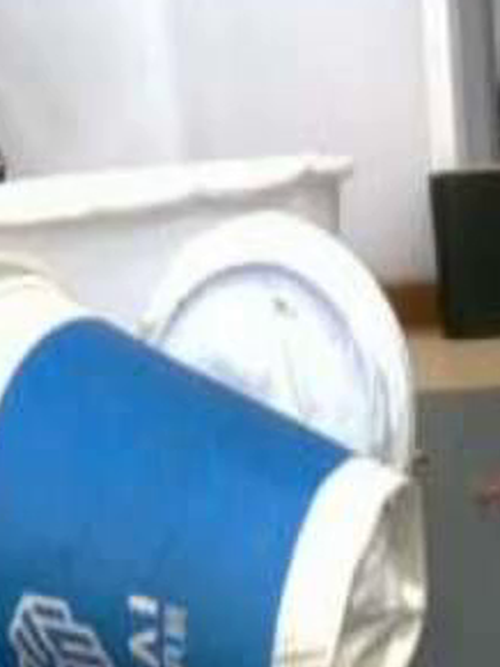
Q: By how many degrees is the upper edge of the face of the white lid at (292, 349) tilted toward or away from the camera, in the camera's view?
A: away from the camera by 5°
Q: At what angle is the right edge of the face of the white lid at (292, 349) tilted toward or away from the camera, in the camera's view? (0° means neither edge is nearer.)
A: toward the camera by 5°
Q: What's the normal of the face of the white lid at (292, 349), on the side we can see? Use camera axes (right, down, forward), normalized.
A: (-0.13, -0.09, -0.99)
